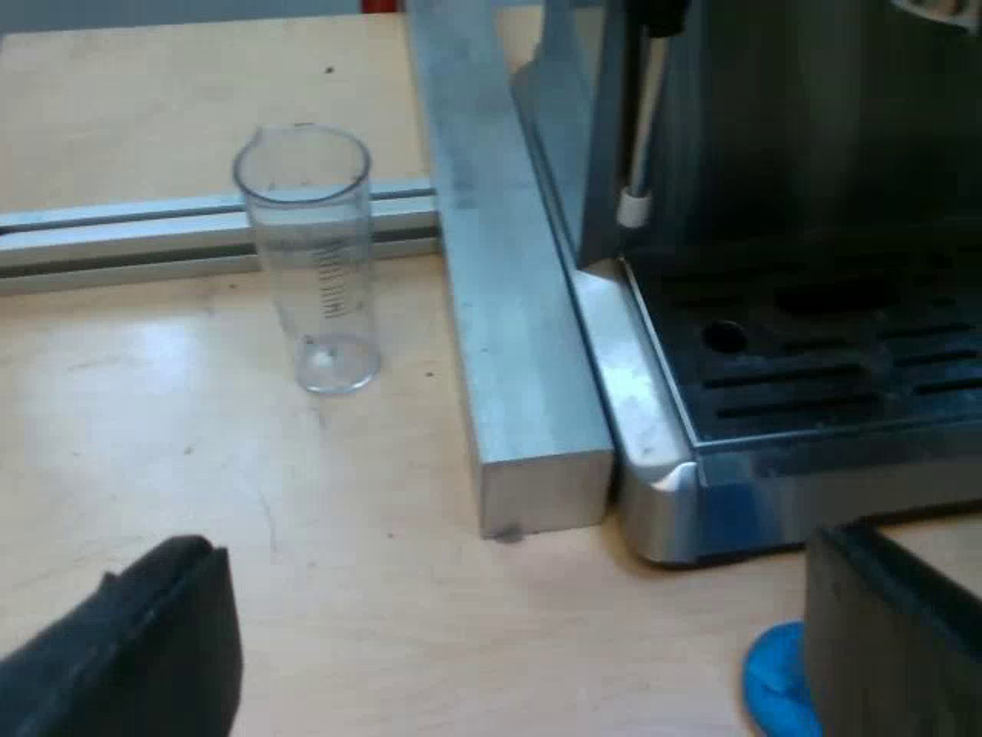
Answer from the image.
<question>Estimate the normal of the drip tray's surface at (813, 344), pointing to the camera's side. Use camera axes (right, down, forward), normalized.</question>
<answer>[0.01, -0.68, -0.73]</answer>
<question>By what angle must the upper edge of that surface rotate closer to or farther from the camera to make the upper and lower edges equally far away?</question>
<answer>Turn it 46 deg closer to the camera.</answer>
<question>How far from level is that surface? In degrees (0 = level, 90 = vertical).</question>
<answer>1 deg.</answer>
